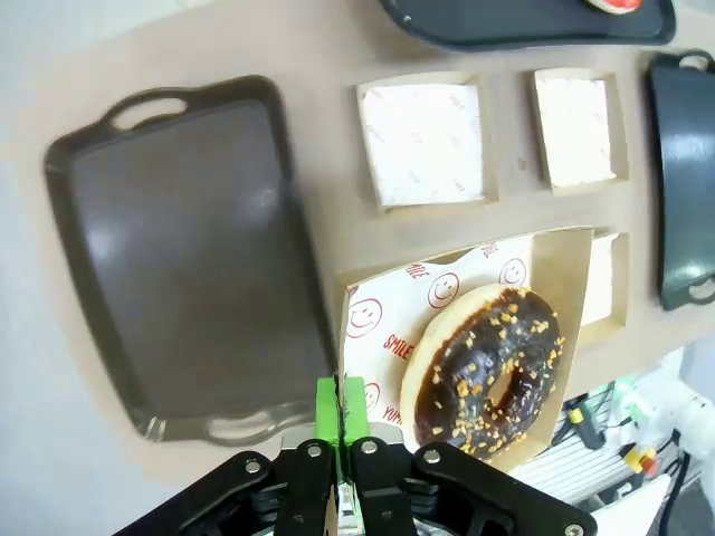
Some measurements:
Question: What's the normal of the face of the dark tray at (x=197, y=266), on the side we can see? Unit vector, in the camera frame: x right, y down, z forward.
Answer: (0.11, 0.25, -0.96)

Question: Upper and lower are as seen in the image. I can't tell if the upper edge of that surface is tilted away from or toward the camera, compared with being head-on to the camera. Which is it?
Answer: Toward

